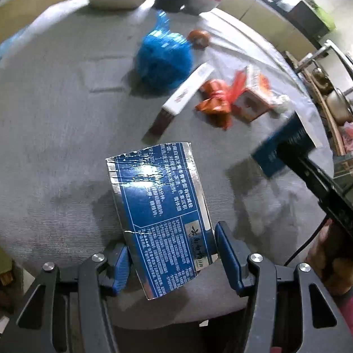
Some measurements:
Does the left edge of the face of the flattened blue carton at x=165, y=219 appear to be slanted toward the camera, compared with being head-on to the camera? yes
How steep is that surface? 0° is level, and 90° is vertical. 7°
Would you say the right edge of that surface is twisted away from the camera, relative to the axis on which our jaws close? yes
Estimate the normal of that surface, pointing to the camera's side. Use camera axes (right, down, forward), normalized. x=0.34, y=-0.15, z=-0.93
